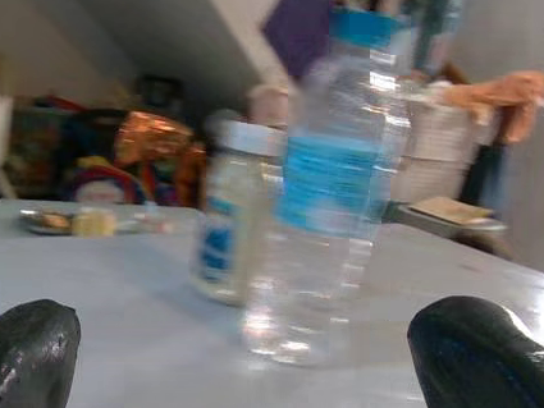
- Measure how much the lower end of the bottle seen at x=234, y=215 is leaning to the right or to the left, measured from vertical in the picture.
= left by 13 deg
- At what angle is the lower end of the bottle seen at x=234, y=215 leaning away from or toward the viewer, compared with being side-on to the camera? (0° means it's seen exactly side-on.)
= away by 4 deg
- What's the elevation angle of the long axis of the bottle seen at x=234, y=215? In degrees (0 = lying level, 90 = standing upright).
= 81 deg
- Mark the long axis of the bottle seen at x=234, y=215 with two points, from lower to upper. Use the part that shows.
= x=215, y=301 and x=255, y=124
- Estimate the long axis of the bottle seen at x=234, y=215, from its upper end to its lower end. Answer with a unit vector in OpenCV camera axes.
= x=-0.22, y=0.97, z=0.04
